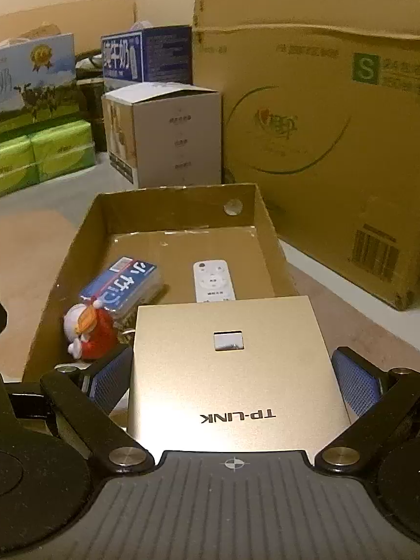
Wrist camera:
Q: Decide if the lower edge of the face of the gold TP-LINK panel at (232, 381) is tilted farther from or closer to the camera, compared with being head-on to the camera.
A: Closer.
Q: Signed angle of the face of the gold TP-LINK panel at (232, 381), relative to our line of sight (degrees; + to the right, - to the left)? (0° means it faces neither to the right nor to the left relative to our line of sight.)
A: 0
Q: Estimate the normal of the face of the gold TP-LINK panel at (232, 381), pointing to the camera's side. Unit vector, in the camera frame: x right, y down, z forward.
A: x=-0.04, y=-0.72, z=-0.69
